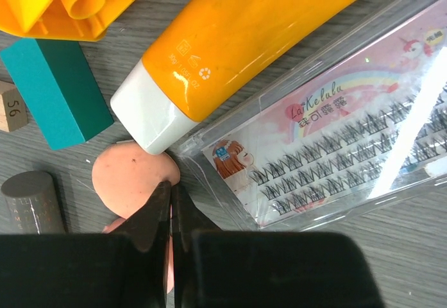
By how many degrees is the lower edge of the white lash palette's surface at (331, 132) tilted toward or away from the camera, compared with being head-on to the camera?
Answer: 23 degrees away from the camera.
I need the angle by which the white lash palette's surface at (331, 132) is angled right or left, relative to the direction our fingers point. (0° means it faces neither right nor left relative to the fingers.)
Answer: 22 degrees left.
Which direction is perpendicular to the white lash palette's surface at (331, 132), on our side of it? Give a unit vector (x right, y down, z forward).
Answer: x=-0.20, y=0.45, z=-0.87
